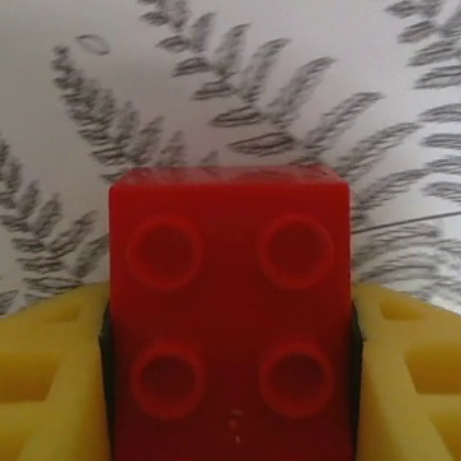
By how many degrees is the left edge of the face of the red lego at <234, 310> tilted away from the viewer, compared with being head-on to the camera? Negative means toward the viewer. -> 0
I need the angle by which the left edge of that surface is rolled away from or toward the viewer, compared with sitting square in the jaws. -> 0°
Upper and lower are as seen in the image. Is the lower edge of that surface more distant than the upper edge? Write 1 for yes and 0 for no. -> 1
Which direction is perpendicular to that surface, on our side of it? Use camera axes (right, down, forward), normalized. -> (0.00, 0.22, -0.97)
